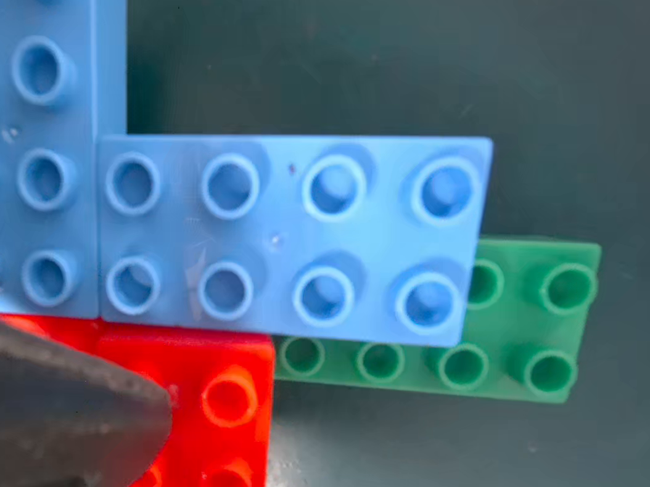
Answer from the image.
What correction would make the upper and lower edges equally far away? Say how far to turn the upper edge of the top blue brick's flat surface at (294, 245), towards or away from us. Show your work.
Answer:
Normal (right, down, forward): x=0.21, y=-0.01, z=-0.98
Result: 0 degrees
